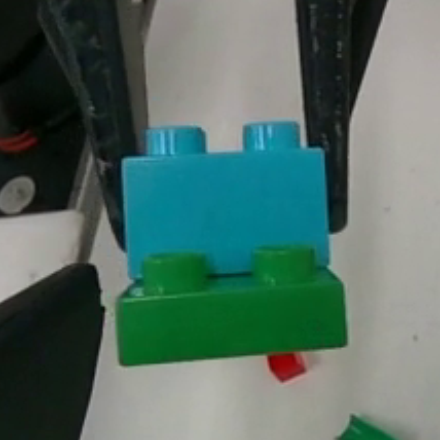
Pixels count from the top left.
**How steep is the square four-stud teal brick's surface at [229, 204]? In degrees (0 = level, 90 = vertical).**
37°

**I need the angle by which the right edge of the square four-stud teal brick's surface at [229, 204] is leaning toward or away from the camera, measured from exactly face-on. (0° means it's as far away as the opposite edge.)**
toward by 1°

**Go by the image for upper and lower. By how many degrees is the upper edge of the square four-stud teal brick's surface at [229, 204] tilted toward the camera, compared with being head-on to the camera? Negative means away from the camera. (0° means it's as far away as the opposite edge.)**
-3

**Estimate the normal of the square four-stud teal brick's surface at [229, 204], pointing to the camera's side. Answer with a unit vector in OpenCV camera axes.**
x=-0.02, y=-0.03, z=-1.00

